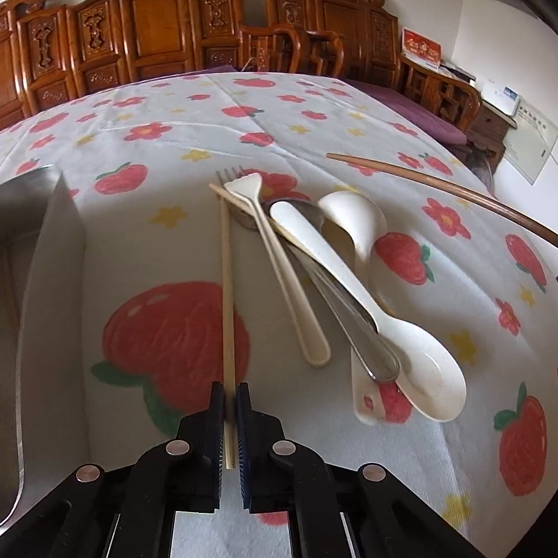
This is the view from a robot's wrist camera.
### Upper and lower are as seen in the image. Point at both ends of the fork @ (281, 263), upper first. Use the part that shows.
(234, 163) and (321, 366)

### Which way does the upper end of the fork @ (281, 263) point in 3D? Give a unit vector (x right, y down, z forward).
[-0.36, -0.88, 0.32]

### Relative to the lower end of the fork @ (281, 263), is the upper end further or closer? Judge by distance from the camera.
Further.

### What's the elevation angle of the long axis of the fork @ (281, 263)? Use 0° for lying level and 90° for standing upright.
14 degrees.

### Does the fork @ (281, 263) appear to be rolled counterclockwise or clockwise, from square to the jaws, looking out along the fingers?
Counterclockwise.

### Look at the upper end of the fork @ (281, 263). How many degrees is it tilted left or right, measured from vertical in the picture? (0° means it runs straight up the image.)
23 degrees left.

